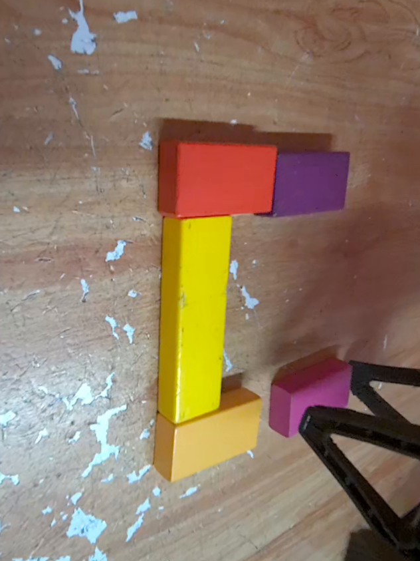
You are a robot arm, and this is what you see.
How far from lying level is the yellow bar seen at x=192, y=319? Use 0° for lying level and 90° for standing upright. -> 1°
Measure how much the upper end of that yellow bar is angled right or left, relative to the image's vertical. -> 1° right
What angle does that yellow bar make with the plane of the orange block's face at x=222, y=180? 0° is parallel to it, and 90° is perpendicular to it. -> 0°
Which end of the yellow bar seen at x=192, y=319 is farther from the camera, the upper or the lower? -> the lower end
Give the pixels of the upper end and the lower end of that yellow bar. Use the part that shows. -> x=194, y=215 and x=190, y=424
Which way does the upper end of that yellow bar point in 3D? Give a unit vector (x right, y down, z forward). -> x=0.03, y=-0.98, z=-0.22
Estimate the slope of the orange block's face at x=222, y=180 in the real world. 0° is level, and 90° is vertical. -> 1°
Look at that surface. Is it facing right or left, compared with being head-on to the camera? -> right
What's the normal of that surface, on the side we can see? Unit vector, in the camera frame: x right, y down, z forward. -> x=0.67, y=0.19, z=-0.71
